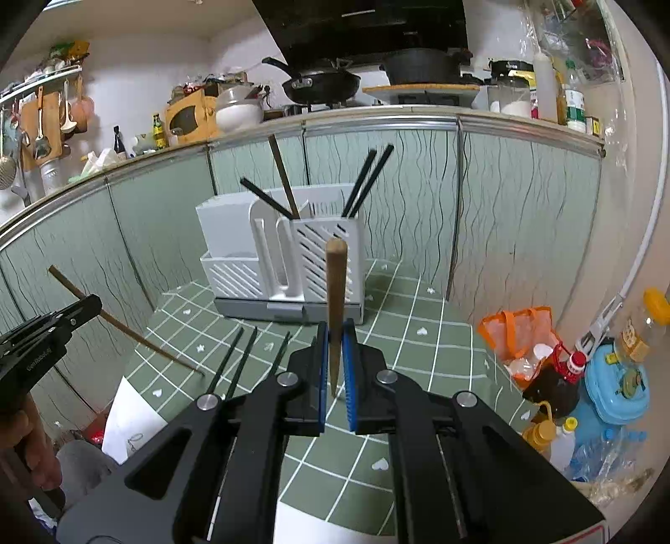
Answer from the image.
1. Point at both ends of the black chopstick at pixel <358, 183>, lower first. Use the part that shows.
<343, 217> and <374, 149>
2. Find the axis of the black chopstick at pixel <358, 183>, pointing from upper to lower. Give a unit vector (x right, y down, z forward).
[-0.30, 0.56, 0.77]
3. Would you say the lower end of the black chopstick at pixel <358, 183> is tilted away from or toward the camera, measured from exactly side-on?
away
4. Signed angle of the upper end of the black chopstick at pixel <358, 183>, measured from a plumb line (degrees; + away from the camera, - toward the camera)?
-22
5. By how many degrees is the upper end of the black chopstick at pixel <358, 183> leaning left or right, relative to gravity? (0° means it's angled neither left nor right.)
right by 25°
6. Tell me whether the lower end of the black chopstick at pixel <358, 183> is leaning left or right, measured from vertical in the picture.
left
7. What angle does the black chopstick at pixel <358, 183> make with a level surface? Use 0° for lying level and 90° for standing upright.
59°
